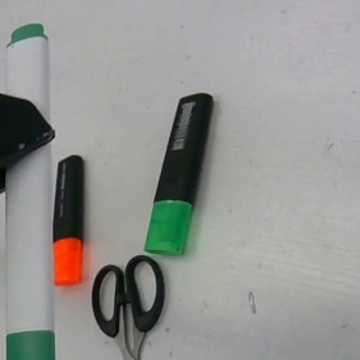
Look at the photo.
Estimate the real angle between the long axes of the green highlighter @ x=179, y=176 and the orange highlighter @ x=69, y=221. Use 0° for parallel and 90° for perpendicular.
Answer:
16 deg
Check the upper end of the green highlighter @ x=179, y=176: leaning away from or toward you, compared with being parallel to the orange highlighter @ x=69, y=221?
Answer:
toward
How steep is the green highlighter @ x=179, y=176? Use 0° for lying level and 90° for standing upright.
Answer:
2 deg
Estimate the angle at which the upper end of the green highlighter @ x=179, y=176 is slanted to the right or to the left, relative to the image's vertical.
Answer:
right by 12 deg
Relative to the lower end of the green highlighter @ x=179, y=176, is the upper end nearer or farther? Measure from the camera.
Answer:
farther
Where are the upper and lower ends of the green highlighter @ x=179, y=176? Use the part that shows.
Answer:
x=196, y=92 and x=163, y=254
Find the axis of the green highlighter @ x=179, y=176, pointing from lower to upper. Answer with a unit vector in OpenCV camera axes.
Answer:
(0.16, -0.92, 0.35)
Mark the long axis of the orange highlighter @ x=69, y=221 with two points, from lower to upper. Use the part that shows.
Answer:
x=68, y=286 and x=70, y=155
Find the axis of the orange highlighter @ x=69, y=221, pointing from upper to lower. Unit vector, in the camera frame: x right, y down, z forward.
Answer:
(0.07, 0.87, -0.48)
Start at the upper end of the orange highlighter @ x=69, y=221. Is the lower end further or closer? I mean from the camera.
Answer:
closer
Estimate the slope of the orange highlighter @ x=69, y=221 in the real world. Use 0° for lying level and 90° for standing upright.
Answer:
1 deg
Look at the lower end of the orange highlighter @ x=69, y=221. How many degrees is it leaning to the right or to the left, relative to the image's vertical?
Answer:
left by 1 deg
